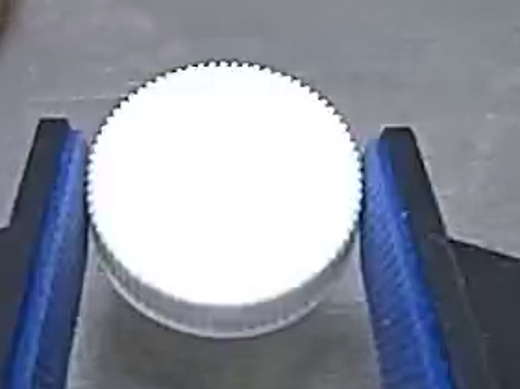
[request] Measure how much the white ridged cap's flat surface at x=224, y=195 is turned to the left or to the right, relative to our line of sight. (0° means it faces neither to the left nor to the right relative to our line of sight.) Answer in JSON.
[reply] {"direction": "none", "degrees": 0}
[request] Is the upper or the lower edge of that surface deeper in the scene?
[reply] upper
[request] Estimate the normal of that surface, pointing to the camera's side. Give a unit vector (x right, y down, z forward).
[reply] (0.02, -0.41, -0.91)
